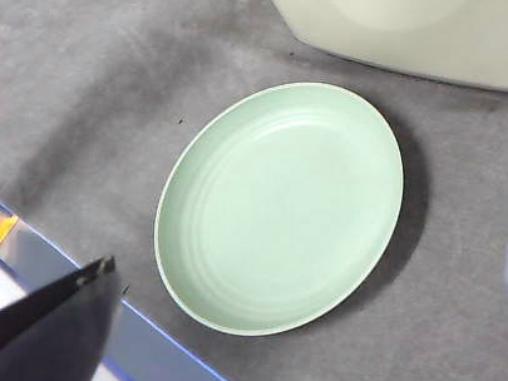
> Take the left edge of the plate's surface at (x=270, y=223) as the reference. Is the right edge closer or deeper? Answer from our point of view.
Closer
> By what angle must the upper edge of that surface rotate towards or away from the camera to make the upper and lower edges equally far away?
Turn it towards the camera by 25 deg
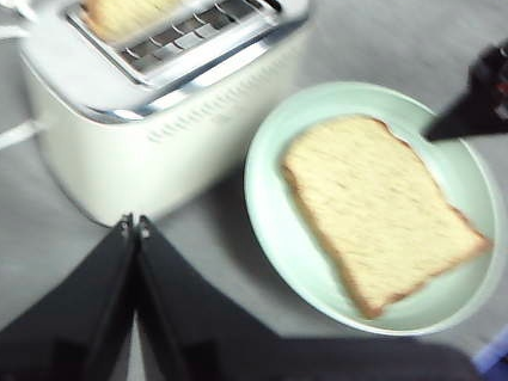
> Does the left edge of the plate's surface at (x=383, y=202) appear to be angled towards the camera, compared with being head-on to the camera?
Yes
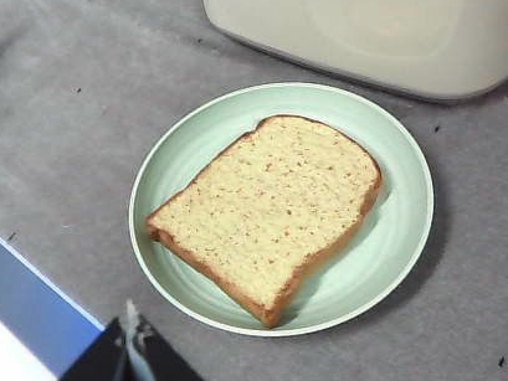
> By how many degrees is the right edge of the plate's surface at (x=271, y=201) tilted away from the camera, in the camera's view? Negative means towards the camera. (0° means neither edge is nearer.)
-5
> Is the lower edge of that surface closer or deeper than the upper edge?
Closer
